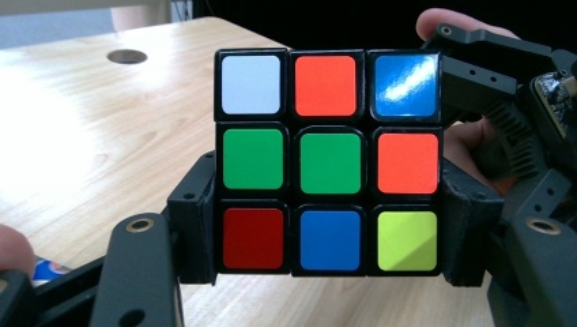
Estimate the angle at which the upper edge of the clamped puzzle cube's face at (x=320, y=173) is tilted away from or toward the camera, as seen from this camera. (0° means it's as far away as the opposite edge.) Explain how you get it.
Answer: Normal (right, down, forward): (-0.05, 0.01, -1.00)
Result: toward the camera by 2 deg
